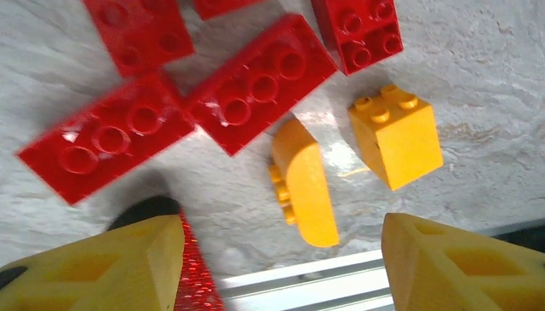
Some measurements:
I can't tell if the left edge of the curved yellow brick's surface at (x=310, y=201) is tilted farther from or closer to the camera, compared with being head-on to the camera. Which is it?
closer to the camera
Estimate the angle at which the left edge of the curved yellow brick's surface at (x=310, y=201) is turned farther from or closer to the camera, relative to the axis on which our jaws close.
15 degrees closer to the camera
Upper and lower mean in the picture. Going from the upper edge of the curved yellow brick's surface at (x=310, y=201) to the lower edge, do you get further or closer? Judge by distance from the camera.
further
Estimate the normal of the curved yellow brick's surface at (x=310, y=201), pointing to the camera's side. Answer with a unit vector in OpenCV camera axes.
x=0.24, y=0.44, z=-0.87
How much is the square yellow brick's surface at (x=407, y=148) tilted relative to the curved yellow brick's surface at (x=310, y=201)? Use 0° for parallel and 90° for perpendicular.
2 degrees
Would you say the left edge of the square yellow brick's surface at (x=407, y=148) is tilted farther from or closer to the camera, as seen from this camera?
closer to the camera
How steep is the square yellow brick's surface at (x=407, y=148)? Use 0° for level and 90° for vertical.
1 degree
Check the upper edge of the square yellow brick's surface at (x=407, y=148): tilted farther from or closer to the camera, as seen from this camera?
closer to the camera
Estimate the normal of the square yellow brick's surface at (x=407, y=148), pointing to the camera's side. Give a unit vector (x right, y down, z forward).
x=0.21, y=0.46, z=-0.86
